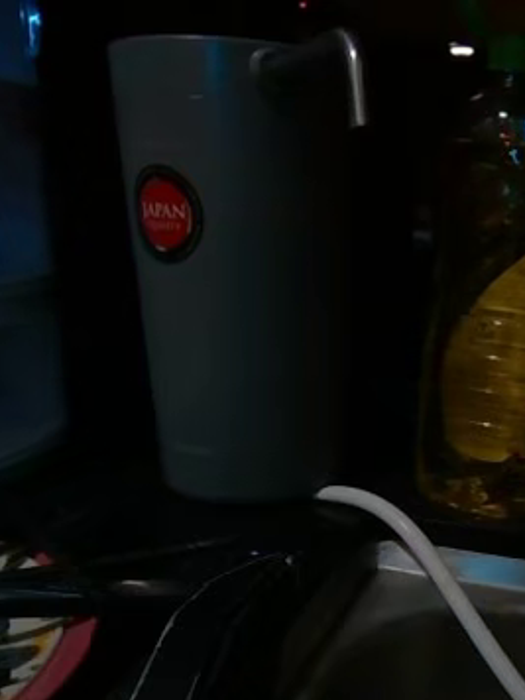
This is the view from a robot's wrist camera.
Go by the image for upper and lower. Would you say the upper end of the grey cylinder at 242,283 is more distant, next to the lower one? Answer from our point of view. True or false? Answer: False.
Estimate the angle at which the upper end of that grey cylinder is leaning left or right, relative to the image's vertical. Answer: Left by 6°.
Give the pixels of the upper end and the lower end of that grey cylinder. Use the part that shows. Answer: 218,36 and 263,501
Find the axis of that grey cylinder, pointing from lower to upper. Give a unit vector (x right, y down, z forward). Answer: x=-0.07, y=-0.97, z=-0.23
